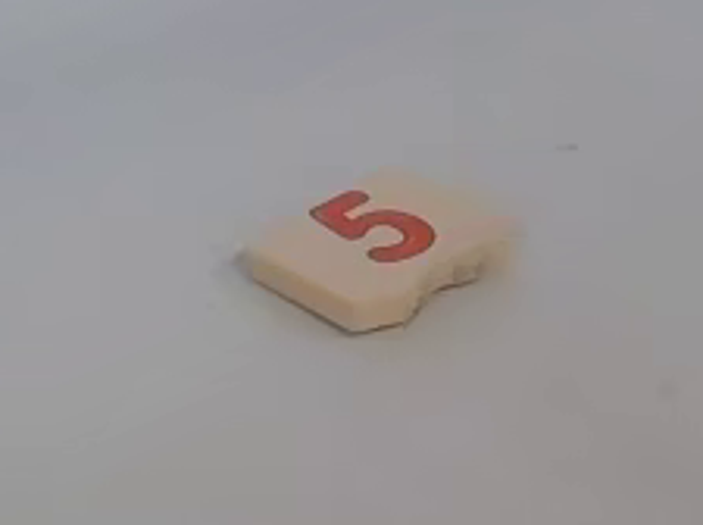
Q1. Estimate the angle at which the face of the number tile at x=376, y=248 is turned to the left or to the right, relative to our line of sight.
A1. to the right by 7 degrees

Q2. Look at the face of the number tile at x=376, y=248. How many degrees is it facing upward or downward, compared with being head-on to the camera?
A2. upward by 58 degrees

